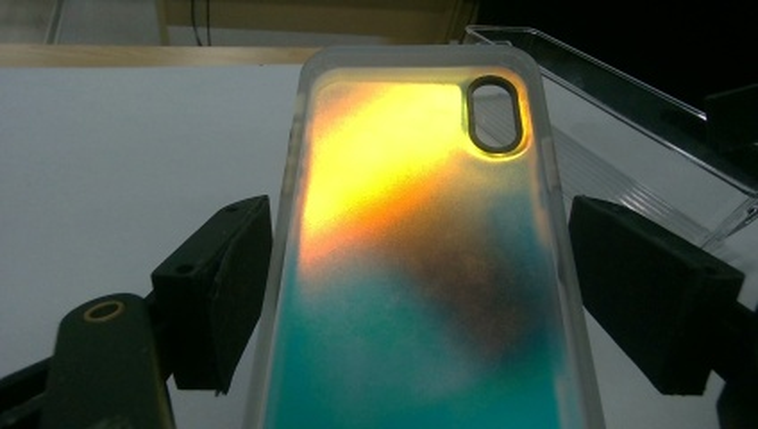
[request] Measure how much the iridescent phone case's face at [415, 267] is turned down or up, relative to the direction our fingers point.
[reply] 43 degrees up
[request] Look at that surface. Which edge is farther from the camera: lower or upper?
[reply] the upper edge
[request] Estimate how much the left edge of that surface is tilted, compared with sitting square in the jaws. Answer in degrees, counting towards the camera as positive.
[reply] -3
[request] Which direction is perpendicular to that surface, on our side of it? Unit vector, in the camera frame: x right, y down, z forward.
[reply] [-0.04, -0.41, -0.91]
